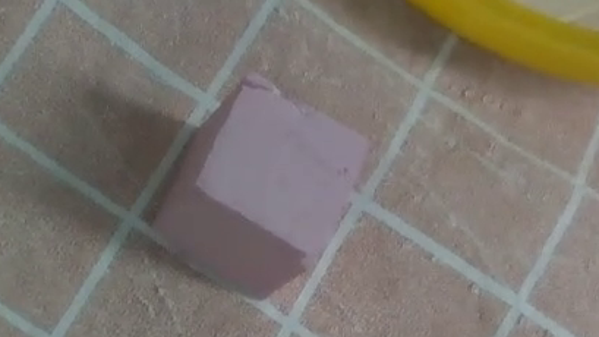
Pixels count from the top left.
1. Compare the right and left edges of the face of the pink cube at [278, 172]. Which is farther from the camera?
Right
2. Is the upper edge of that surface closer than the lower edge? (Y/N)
N
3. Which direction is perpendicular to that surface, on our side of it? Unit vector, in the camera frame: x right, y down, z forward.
x=0.40, y=-0.36, z=-0.84
